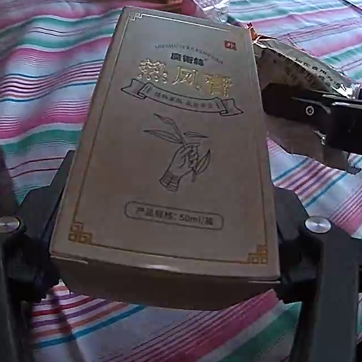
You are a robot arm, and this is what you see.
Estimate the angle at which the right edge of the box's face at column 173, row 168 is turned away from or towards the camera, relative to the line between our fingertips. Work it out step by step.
Normal (right, down, forward): x=0.17, y=-0.48, z=-0.86
Line between the fingertips: x=1.00, y=-0.01, z=0.07
Result: 6 deg away
